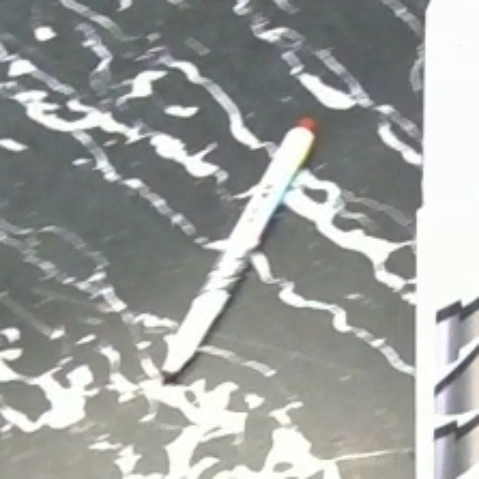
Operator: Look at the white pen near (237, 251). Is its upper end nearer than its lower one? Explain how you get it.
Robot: Ends: upper (311, 119); lower (165, 381)
Axis, lower to upper (right, down, forward): [0.44, -0.76, 0.48]
Result: no
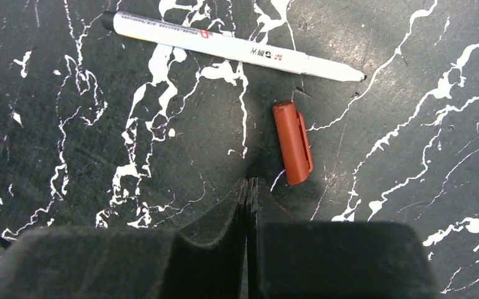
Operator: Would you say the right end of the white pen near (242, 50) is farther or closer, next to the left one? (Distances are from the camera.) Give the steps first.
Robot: Ends: right (365, 78); left (102, 19)
Axis, left to right (right, down, forward): [0.97, 0.22, -0.10]
Result: closer
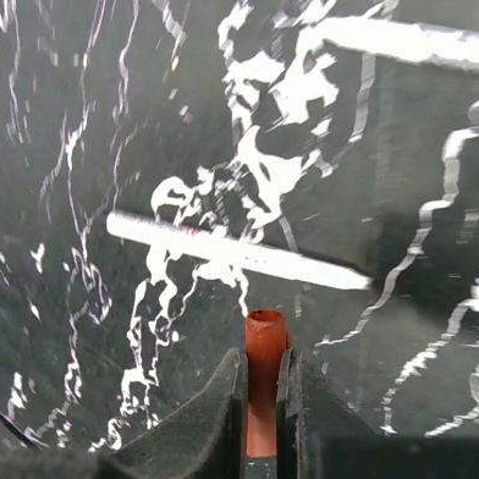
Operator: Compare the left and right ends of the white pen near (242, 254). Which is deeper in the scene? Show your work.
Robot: Ends: left (107, 221); right (370, 285)
Axis, right to left (right, down, forward): [-0.83, -0.19, 0.52]
Result: left
